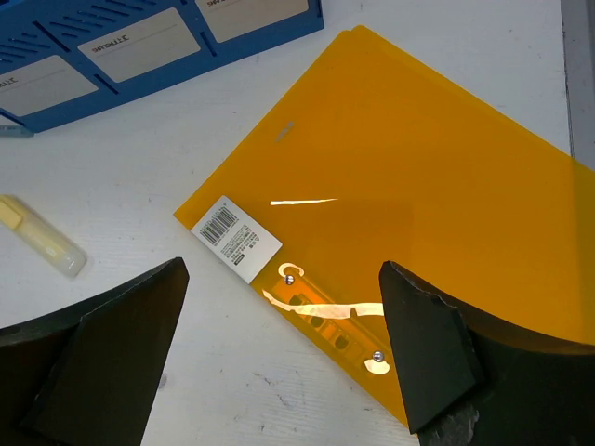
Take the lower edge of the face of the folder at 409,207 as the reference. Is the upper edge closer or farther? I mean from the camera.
Farther

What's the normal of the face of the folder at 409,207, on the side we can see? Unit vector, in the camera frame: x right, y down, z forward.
[-0.16, -0.23, -0.96]

